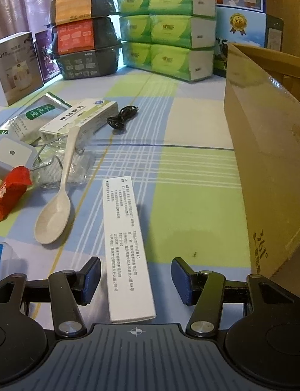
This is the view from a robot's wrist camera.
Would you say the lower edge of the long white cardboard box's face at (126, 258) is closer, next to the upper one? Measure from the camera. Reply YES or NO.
YES
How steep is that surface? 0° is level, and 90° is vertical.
2 deg
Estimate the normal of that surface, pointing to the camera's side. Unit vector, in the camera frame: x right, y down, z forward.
x=-0.05, y=-0.71, z=-0.70
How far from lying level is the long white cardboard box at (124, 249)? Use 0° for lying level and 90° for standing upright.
2 deg
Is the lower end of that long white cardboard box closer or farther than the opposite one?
closer
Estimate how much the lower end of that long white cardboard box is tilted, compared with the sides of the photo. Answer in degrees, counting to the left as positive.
-6
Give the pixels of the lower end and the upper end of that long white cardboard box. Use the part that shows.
(132, 322) and (117, 177)
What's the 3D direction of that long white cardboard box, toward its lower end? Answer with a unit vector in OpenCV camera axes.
x=0.16, y=0.69, z=-0.71
